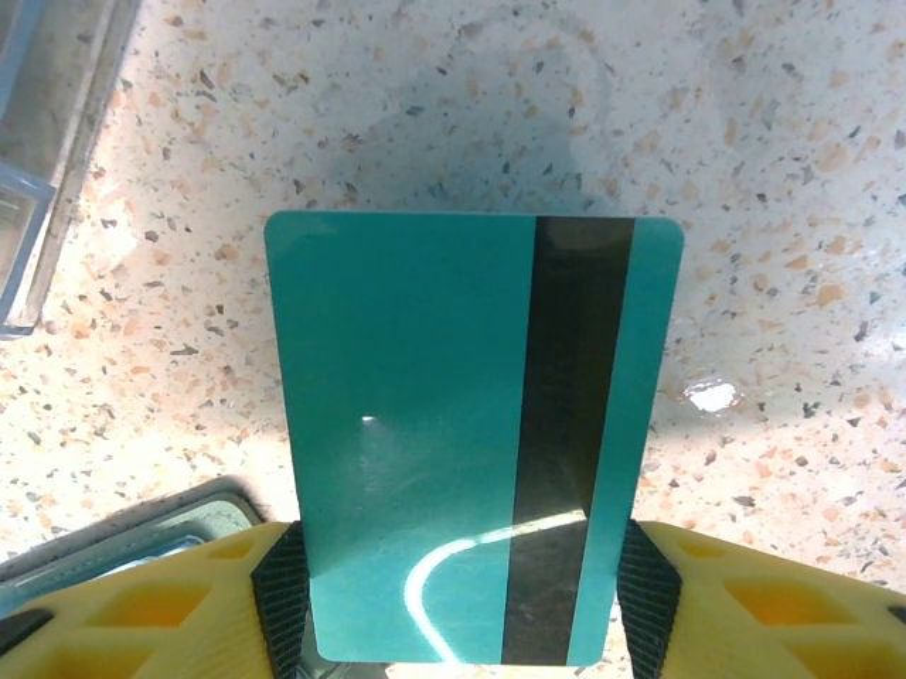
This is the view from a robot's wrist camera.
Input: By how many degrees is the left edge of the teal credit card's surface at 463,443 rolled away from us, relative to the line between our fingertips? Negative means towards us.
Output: 0
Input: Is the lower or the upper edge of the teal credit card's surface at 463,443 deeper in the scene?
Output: Lower
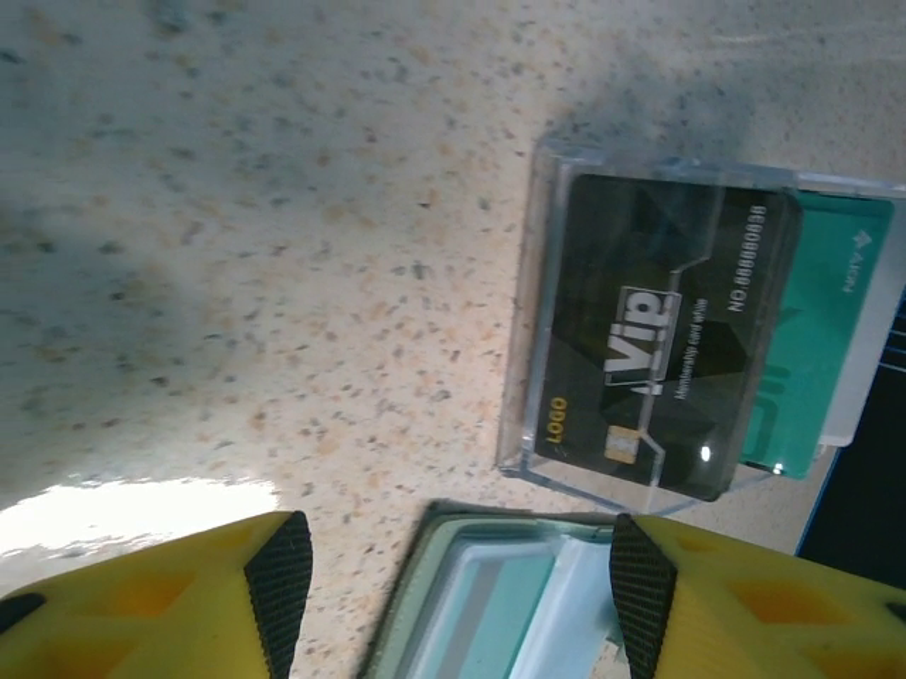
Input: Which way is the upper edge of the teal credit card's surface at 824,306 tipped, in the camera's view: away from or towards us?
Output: Towards
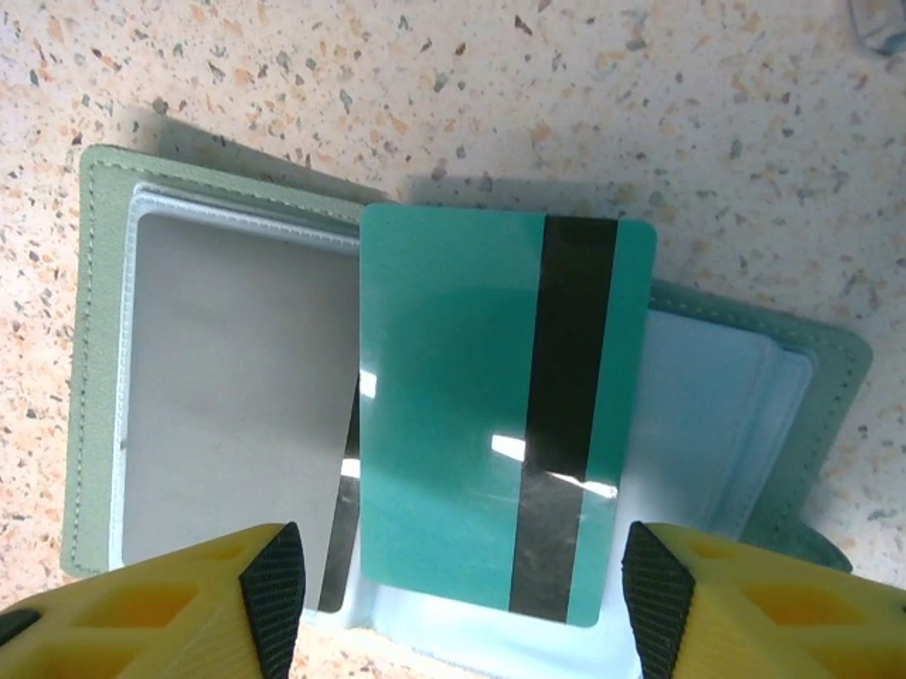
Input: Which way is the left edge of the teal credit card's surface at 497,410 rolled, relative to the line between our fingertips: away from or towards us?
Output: Away
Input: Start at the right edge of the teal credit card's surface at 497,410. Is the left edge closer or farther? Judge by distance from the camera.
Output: Farther
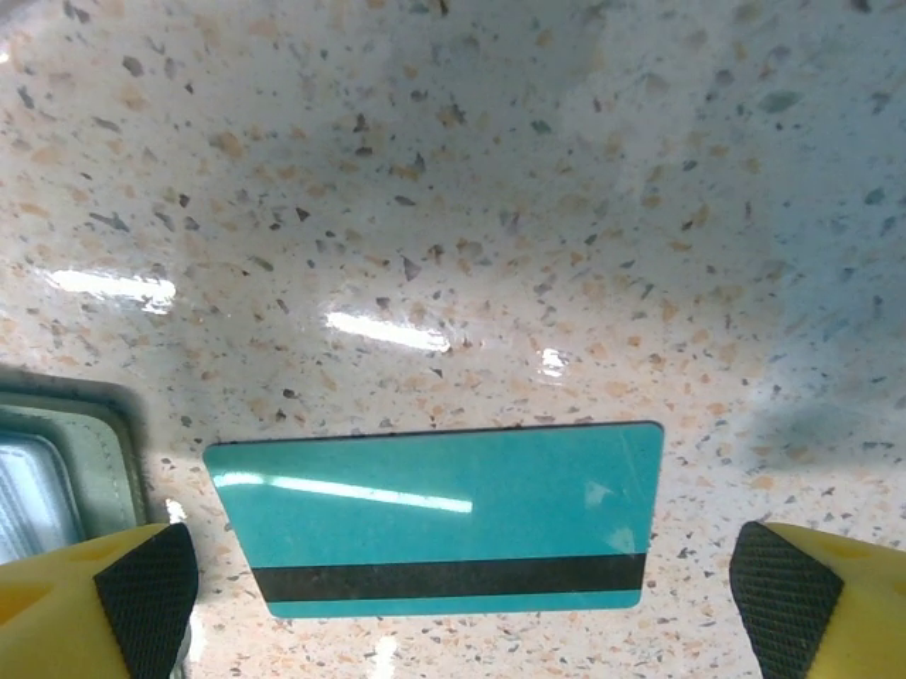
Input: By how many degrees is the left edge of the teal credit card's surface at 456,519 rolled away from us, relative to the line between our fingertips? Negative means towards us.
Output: 1
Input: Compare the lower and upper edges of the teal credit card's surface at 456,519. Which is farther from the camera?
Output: Lower
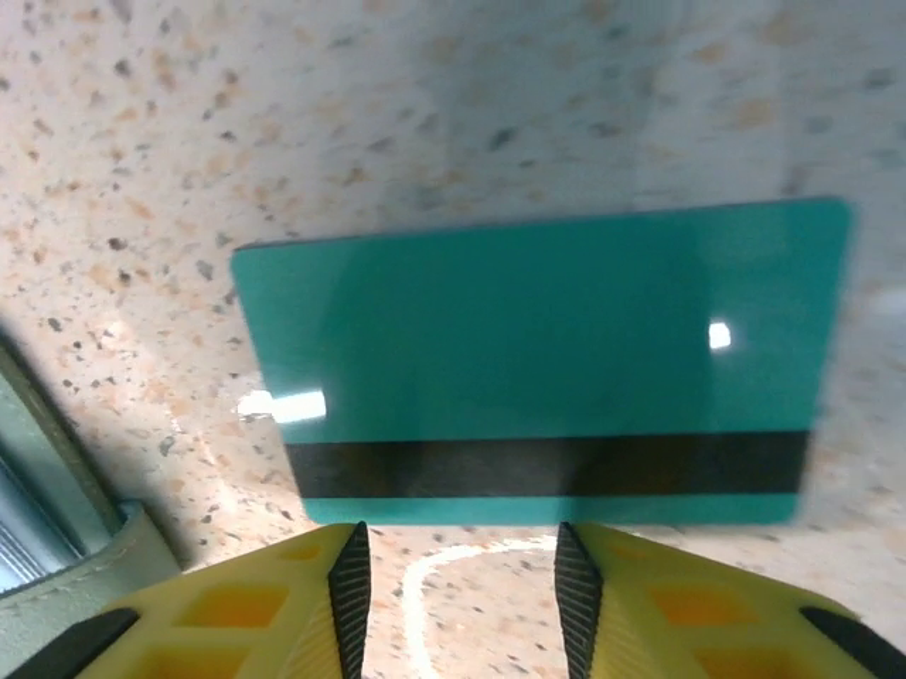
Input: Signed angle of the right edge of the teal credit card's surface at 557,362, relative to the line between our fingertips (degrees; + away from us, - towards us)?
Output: -7
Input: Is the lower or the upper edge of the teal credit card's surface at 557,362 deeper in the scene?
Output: Lower
